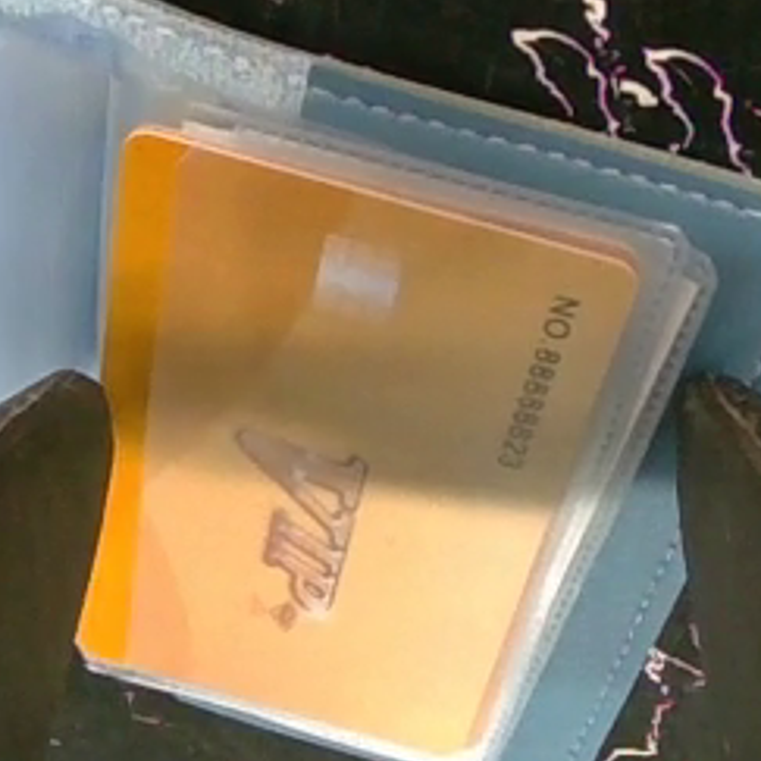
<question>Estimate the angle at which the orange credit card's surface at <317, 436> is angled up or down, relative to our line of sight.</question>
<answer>down by 42 degrees</answer>
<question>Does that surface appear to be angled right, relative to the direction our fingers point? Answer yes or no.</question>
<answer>no</answer>
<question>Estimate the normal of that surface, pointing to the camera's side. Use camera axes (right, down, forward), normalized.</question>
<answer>x=-0.16, y=0.62, z=-0.76</answer>
